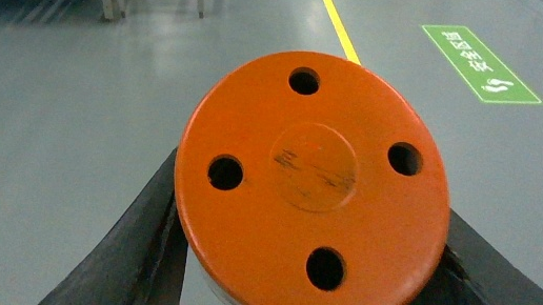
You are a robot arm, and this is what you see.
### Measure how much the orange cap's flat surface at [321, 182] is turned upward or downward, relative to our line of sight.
upward by 2°

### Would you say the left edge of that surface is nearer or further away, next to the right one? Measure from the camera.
nearer

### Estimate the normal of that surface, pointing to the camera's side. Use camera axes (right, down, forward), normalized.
[0.07, -0.11, -0.99]

